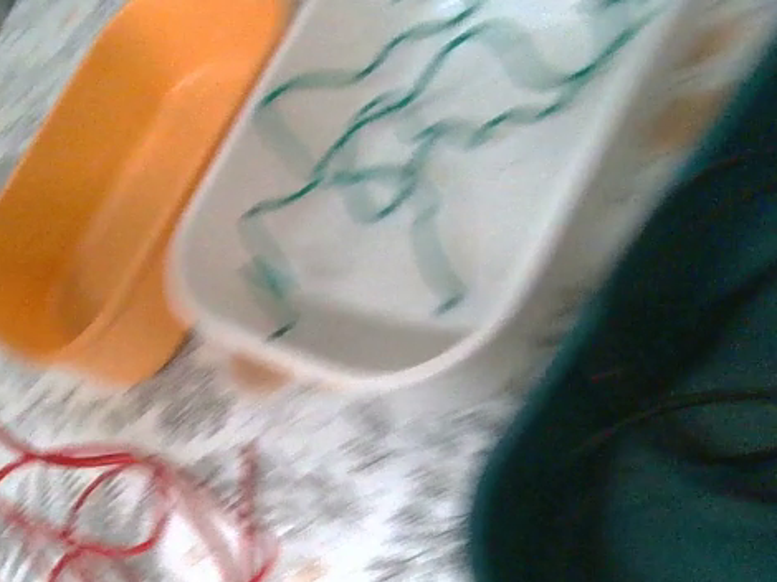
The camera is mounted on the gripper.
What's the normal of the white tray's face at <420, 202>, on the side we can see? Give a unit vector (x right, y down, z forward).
[-0.36, -0.45, -0.82]
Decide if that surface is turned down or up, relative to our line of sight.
up
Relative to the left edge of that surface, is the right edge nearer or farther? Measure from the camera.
nearer
